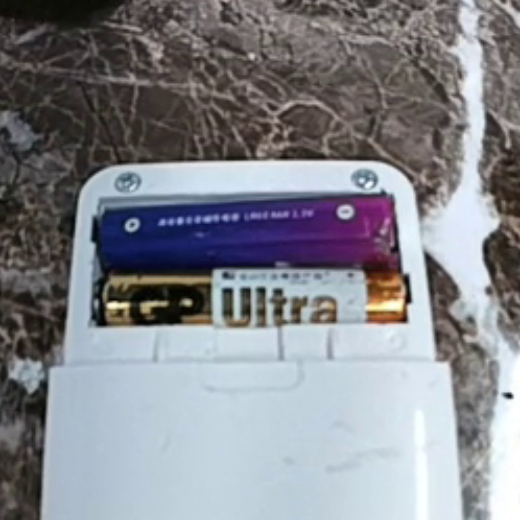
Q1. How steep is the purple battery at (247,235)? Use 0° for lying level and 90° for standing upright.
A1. 2°

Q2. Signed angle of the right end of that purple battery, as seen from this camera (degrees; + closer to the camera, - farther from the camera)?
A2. 0

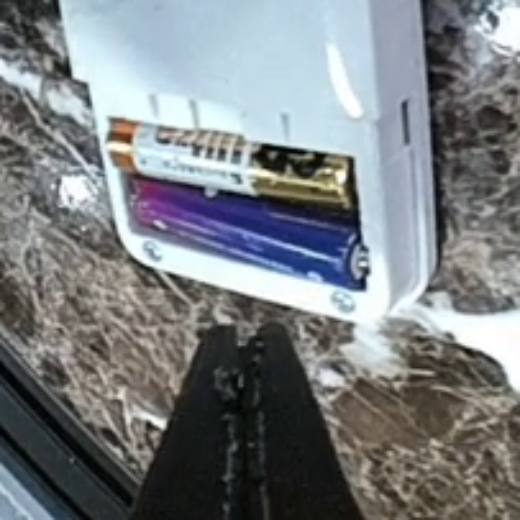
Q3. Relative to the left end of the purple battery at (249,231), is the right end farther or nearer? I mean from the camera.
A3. Nearer

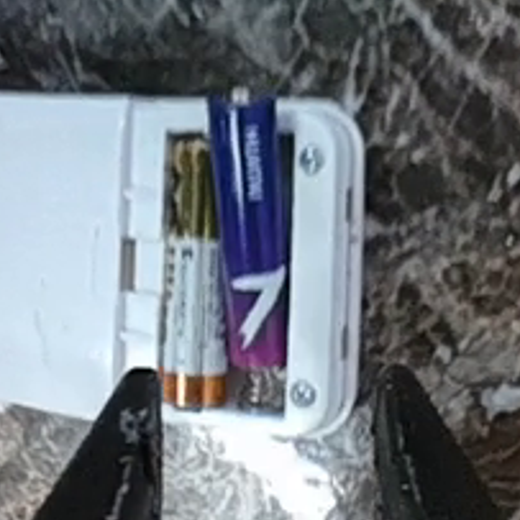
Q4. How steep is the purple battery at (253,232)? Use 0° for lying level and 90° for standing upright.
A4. 7°

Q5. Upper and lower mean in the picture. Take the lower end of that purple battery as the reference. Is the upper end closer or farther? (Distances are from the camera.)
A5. Closer

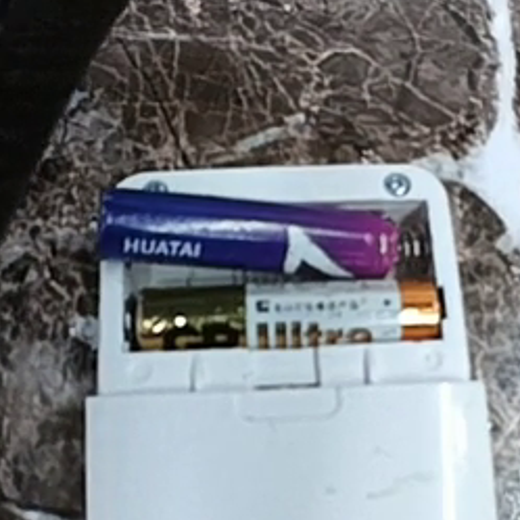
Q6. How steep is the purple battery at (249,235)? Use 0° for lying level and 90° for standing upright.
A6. 0°

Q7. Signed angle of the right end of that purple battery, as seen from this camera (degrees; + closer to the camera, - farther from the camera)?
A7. 3

